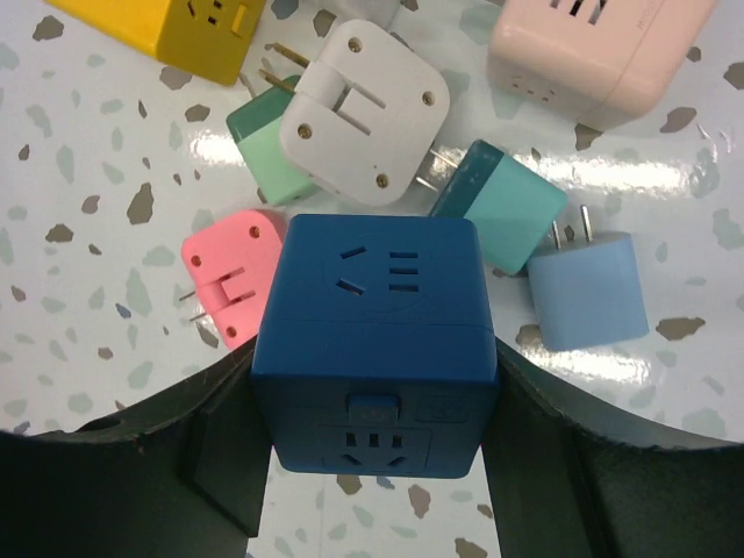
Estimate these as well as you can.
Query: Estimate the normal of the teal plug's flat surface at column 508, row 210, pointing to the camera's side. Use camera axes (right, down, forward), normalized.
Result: [-0.20, 0.23, -0.95]
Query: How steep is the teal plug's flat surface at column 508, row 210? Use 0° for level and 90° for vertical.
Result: 2°
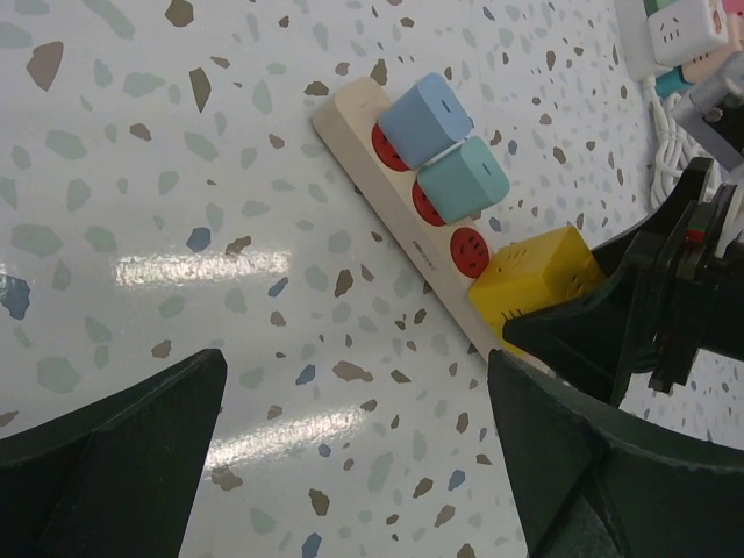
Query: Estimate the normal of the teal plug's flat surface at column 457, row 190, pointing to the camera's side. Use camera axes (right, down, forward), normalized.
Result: [-0.57, 0.56, -0.60]
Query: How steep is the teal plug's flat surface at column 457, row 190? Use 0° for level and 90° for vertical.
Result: 82°
